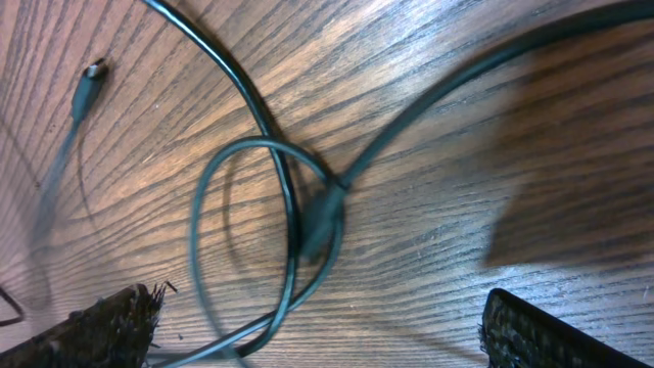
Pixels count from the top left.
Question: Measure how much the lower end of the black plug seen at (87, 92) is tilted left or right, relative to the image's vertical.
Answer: Left by 24 degrees

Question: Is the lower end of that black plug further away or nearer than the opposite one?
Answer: Further away

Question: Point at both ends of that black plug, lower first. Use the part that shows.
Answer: (72, 126) and (102, 58)

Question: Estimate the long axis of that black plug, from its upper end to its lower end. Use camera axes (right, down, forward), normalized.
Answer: (-0.69, 0.43, 0.58)

